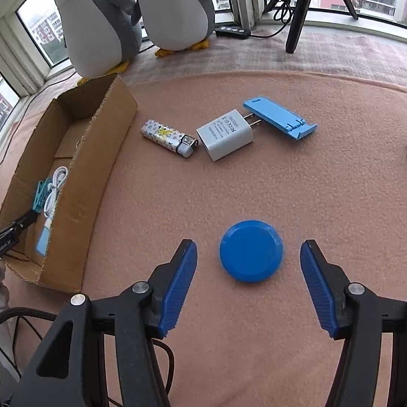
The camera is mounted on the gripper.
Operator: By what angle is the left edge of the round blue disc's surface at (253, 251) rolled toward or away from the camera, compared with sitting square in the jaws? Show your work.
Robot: Normal (right, down, forward): (-0.29, -0.35, -0.89)
Line between the fingertips: (0.98, 0.01, -0.19)
Result: 6° away from the camera
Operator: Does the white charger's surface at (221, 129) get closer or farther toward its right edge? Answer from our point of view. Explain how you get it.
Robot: Normal (right, down, forward): (-0.29, -0.35, -0.89)
Result: Closer
